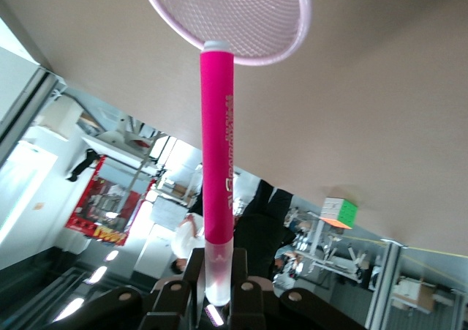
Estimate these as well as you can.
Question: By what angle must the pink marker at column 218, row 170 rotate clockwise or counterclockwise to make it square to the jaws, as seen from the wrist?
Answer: Turn it 2 deg counterclockwise

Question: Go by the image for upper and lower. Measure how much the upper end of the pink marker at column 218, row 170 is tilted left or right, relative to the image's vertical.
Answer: 0 deg

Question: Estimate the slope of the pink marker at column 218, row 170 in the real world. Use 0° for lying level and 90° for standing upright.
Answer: 56 deg

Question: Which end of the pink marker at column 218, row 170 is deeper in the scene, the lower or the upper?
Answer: Lower

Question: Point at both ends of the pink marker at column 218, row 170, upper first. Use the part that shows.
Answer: column 218, row 41 and column 218, row 305

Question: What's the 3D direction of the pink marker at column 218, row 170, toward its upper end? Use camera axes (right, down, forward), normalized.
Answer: (0.01, -0.97, -0.25)

